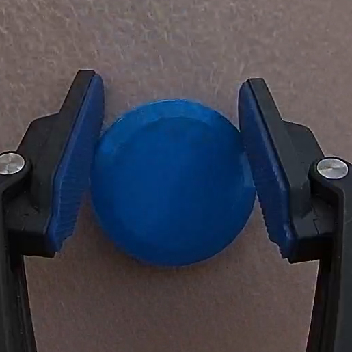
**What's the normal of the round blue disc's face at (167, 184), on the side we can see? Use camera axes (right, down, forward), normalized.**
[0.17, 0.13, -0.98]

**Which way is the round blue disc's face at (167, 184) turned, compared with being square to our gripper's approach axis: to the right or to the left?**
Right.

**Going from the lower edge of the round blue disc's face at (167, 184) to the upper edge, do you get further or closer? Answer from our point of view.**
Closer.

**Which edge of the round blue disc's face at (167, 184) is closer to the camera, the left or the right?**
Left.

